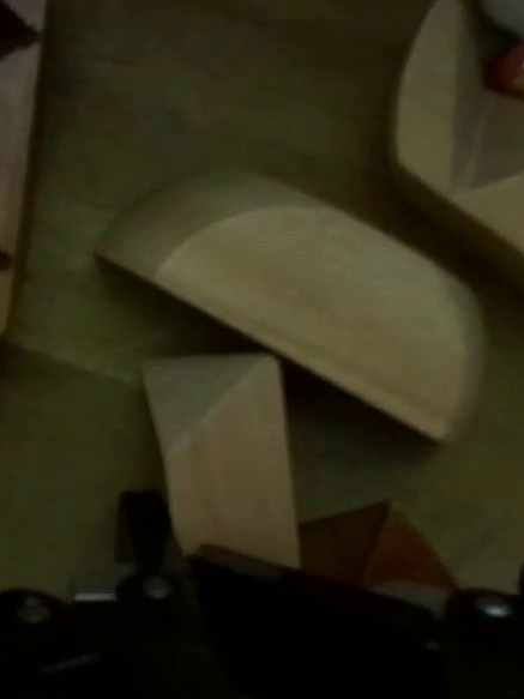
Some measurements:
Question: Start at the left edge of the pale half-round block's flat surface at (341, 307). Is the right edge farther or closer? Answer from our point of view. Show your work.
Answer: Normal (right, down, forward): x=0.26, y=-0.03, z=-0.97
Result: farther

